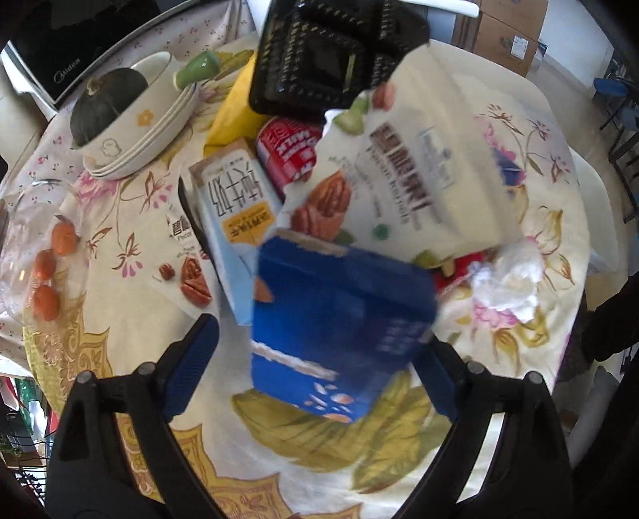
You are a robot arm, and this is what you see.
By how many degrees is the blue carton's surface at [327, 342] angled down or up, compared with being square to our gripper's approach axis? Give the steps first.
Normal (right, down, forward): (-0.30, 0.46, -0.83)
Fingers: (-0.05, -0.30, 0.95)
Result: down by 13 degrees
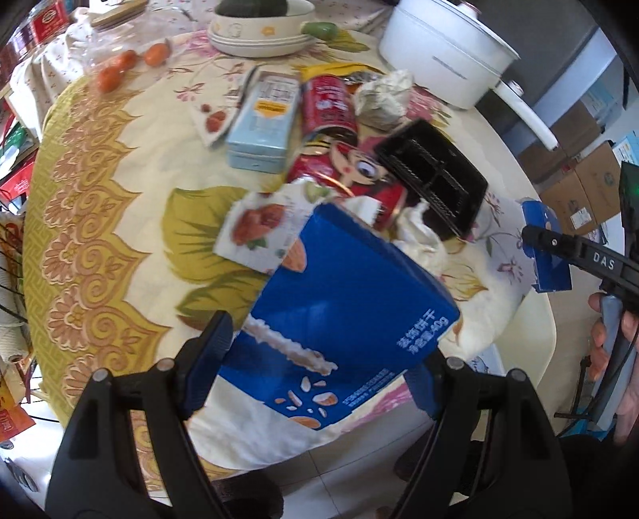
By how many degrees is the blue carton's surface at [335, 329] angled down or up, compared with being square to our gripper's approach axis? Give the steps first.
Normal (right, down, forward): (-0.18, 0.34, -0.93)
Fingers: (-0.05, -0.30, 0.95)
Result: down by 3 degrees
